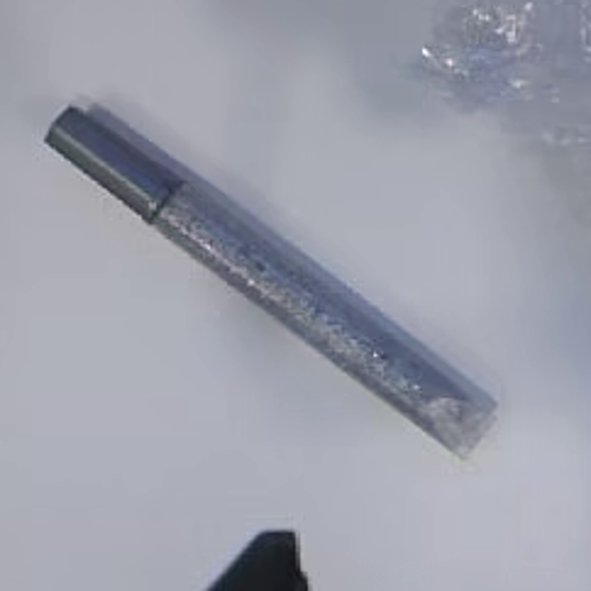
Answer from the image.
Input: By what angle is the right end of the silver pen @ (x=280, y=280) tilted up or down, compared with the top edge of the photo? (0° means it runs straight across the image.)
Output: 37° down
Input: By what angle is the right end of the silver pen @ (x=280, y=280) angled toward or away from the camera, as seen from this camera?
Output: 4° toward
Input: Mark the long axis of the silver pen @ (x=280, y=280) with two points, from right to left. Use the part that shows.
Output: (x=484, y=432) and (x=58, y=116)
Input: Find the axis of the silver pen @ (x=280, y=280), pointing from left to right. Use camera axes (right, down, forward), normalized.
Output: x=0.80, y=0.60, z=-0.05
